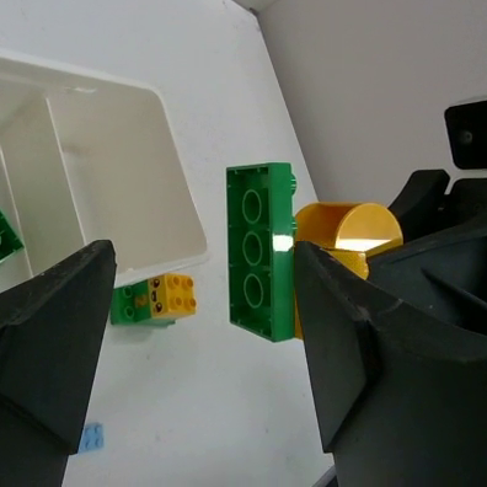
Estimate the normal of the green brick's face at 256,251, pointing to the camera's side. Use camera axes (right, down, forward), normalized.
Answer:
(-0.82, 0.06, -0.58)
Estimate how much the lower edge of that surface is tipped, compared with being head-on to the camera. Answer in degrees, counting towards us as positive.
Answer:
-7
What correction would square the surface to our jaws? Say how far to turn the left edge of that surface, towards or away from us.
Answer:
turn it towards us by 56°
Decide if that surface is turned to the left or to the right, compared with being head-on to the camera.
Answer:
left
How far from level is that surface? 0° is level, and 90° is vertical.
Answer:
69°
